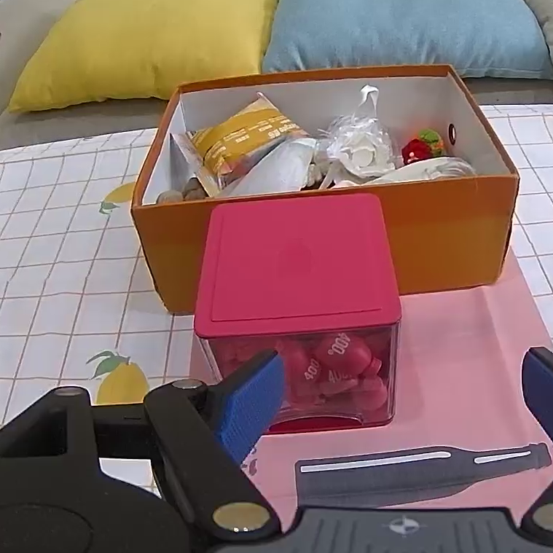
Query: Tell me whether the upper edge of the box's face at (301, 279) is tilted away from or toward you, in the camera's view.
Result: Away
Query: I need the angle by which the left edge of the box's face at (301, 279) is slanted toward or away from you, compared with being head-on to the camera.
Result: 7° away
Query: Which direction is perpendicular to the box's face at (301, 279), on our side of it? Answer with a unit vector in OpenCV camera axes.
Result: (-0.12, -0.68, -0.72)
